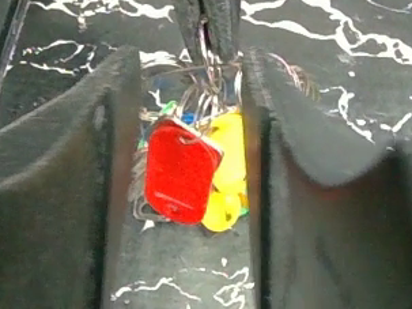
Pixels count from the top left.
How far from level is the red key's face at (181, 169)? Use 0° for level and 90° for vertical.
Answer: 63 degrees.
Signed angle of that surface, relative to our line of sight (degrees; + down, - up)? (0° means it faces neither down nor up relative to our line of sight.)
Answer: 44
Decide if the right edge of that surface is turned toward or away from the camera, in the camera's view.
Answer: Toward the camera.
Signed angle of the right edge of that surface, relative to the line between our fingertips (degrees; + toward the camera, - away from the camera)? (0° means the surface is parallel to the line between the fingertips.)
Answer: 11
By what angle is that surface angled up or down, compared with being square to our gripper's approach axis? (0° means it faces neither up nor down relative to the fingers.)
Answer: Up by 24 degrees.
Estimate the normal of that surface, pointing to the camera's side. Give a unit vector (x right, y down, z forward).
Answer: x=-0.19, y=0.66, z=-0.73
